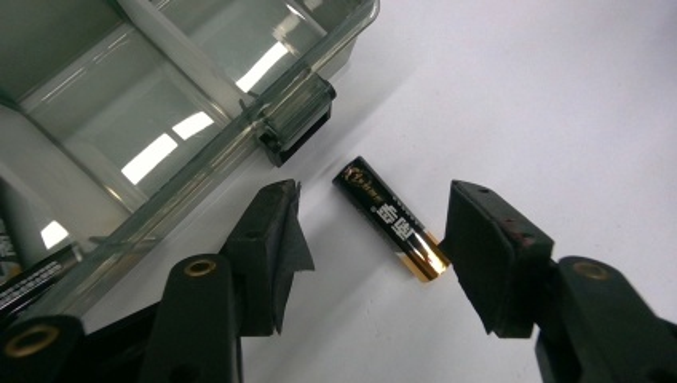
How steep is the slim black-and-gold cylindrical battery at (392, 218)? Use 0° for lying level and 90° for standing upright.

0 deg

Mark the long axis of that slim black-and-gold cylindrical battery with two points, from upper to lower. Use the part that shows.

(346, 166) and (440, 274)

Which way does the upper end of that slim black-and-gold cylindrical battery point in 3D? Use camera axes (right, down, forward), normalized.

[-0.66, -0.75, -0.03]

